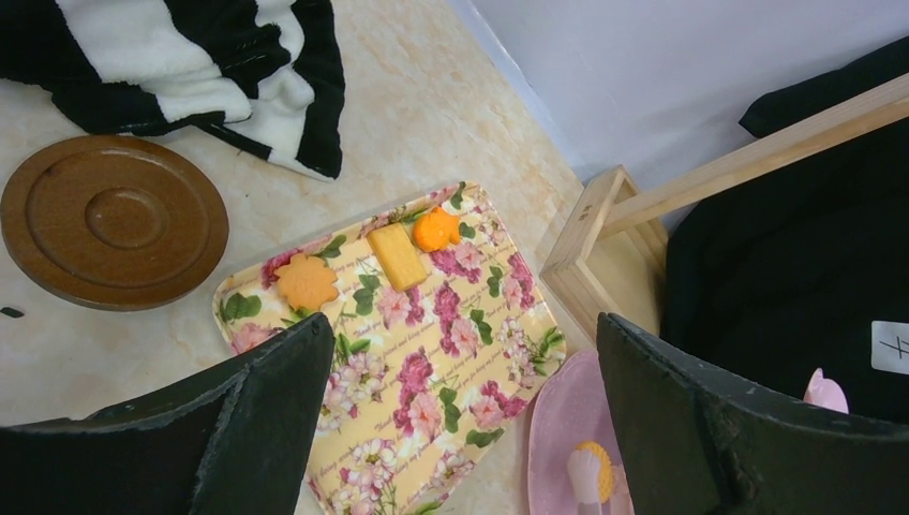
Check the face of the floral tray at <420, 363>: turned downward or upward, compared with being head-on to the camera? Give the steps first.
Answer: Normal (right, down, forward): x=0.63, y=-0.33, z=-0.70
Result: Up
